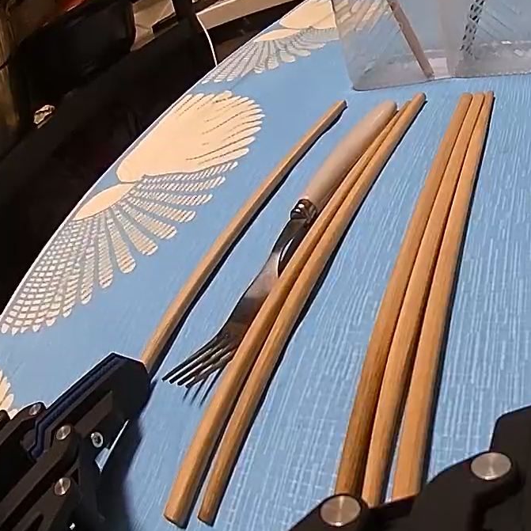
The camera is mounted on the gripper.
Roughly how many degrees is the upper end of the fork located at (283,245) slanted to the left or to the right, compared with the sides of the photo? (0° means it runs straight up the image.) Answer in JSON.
{"direction": "right", "degrees": 33}
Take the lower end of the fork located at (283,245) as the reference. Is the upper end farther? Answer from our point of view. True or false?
true
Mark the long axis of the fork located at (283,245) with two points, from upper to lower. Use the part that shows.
(391,99) and (196,403)
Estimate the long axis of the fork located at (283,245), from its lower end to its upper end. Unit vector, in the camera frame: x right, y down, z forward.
[0.50, -0.74, 0.44]
